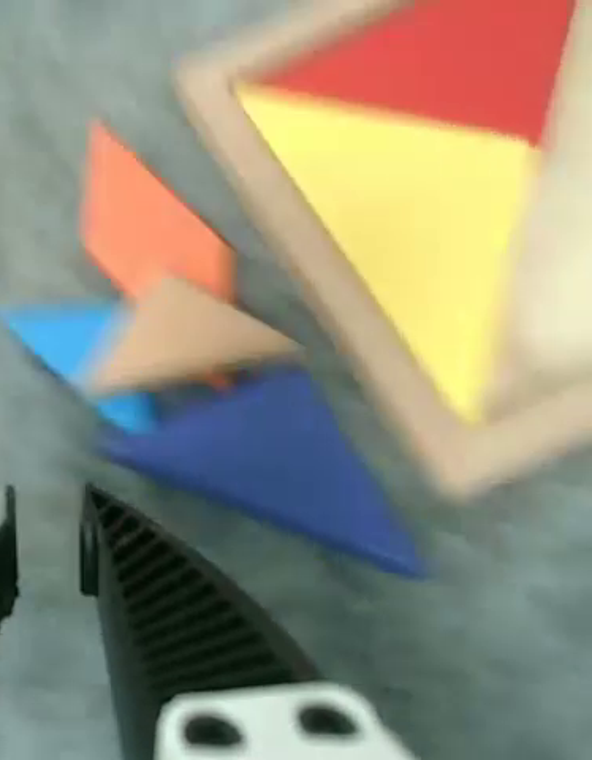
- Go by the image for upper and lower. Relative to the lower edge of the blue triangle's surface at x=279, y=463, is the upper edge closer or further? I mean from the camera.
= further
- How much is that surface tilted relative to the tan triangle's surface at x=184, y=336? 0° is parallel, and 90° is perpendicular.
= 4 deg
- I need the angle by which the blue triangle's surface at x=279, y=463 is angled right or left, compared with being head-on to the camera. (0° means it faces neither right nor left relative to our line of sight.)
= 8 deg right
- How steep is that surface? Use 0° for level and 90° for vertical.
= 3 deg
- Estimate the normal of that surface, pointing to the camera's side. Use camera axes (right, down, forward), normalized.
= x=0.15, y=-0.33, z=-0.93
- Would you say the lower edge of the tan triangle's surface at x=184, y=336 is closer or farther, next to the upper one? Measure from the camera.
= closer
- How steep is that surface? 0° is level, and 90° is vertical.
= 1 deg
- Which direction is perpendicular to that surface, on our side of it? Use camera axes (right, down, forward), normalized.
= x=0.14, y=-0.27, z=-0.95
